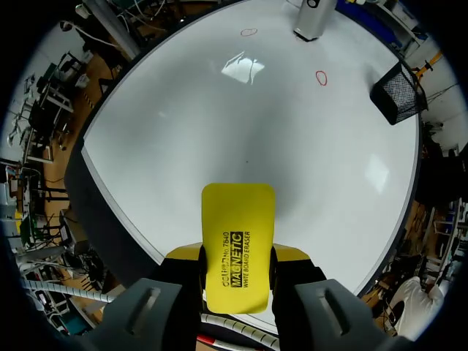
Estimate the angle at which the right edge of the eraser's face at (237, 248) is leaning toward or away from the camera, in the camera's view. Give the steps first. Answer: Normal (right, down, forward): (-0.01, -0.18, -0.98)
Result: 1 degree away
